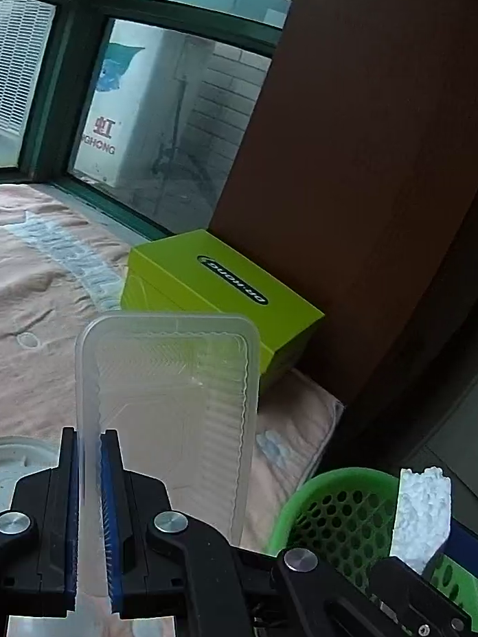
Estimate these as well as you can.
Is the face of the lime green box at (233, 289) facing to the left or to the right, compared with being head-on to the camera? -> To the right
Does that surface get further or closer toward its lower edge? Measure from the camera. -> Closer
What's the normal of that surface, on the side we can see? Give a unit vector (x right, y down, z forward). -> (0.36, -0.77, -0.53)
